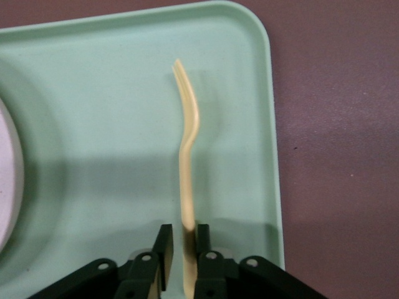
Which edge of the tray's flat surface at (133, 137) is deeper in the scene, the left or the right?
Left
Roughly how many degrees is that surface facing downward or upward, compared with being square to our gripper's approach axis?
6 degrees up
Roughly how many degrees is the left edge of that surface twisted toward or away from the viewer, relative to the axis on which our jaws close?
7 degrees away
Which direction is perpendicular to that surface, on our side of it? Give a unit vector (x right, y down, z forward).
(-0.12, 0.01, -0.99)
